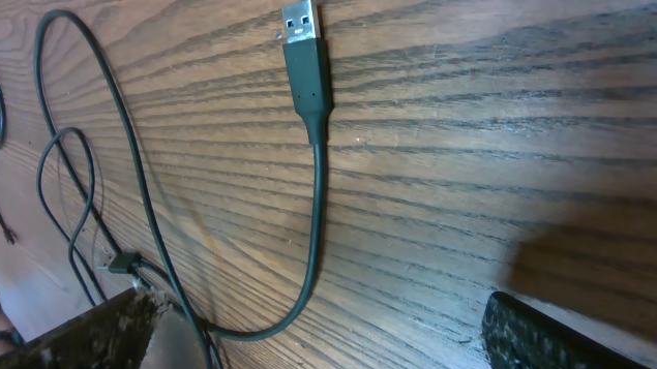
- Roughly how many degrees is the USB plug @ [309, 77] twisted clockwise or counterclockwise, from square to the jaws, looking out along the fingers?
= 9 degrees CCW
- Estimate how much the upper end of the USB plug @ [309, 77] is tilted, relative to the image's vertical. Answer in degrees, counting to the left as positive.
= 9
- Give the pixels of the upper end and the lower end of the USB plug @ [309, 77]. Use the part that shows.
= [297, 2] and [319, 144]
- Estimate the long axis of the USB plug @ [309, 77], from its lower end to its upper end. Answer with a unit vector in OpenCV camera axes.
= [-0.15, -0.95, -0.28]
